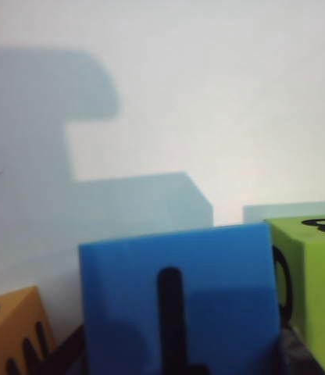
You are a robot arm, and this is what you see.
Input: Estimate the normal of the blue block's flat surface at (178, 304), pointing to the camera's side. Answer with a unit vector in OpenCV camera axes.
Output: [0.01, -0.12, -0.99]
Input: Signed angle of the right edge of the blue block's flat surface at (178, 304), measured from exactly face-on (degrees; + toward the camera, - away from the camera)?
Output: -3
